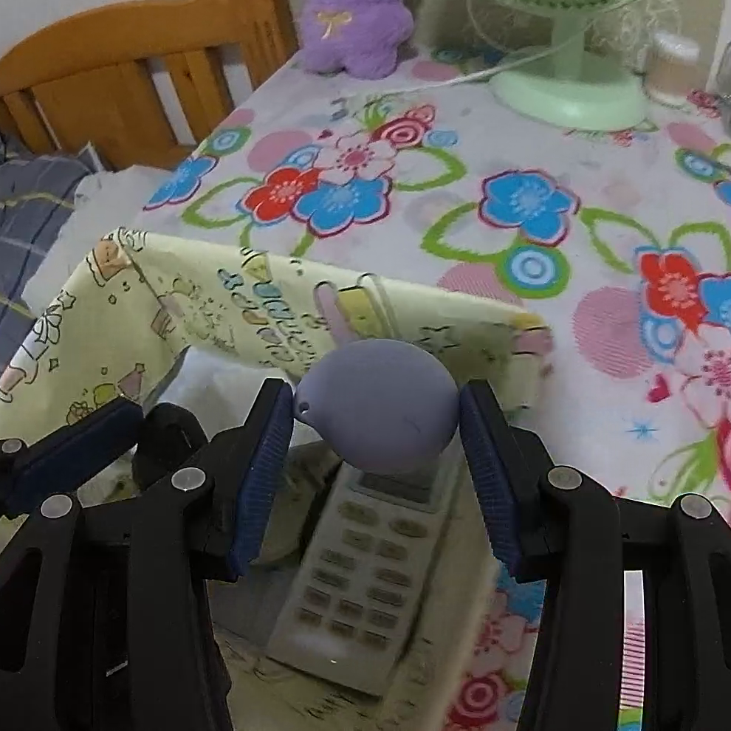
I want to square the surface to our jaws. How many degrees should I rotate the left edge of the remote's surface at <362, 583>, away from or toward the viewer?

turn it 4° toward the viewer

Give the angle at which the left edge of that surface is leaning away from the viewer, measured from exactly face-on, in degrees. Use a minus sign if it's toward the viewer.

5

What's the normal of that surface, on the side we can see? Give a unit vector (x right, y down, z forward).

[-0.08, -0.49, -0.87]

